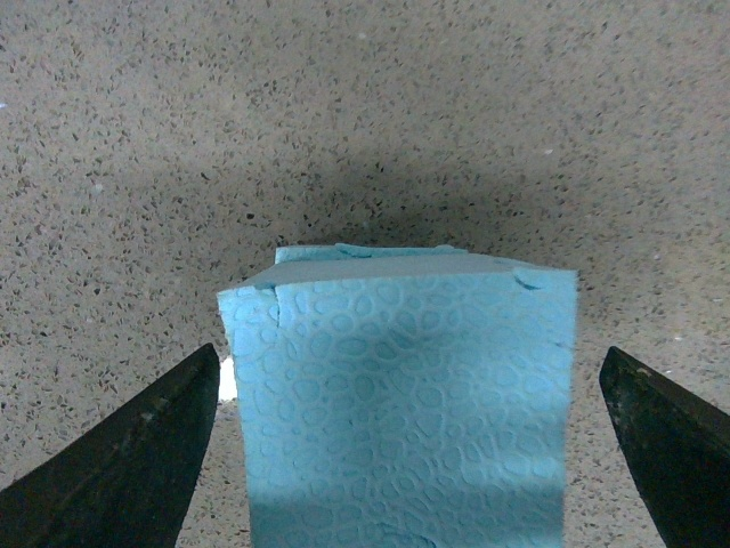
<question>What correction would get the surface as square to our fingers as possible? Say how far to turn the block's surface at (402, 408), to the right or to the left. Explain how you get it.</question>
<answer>Normal (right, down, forward): (0.07, 0.02, -1.00)
Fingers: (0.00, -0.49, 0.87)
Result: Turn it left by 3°</answer>
